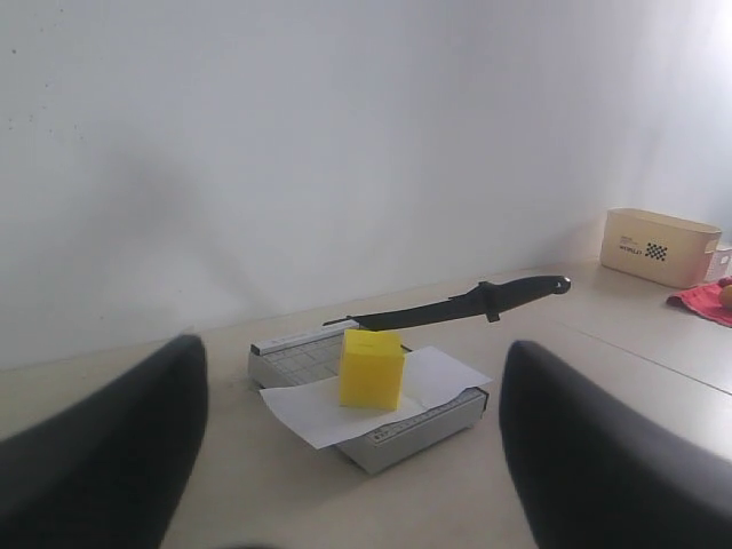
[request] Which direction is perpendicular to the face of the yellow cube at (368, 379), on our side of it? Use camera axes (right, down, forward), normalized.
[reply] (0.06, 0.32, -0.95)
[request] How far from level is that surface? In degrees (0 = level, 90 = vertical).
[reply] 89 deg.
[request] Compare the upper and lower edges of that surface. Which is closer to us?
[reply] The upper edge.
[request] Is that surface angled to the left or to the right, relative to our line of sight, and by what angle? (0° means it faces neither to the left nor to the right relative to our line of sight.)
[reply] To the right by 4 deg.
